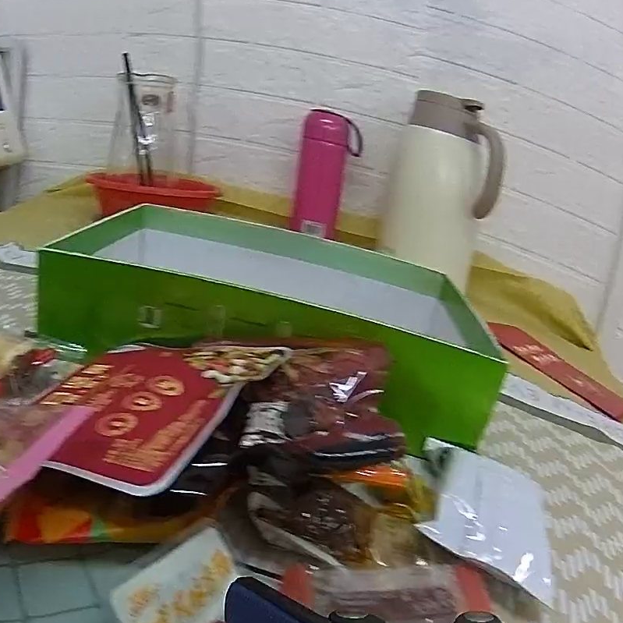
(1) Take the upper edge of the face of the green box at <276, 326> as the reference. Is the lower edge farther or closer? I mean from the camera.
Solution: farther
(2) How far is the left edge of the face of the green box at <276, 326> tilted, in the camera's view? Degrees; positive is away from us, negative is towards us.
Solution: 8
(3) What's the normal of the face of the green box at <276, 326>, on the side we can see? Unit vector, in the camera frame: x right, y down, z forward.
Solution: [-0.07, 0.29, -0.95]
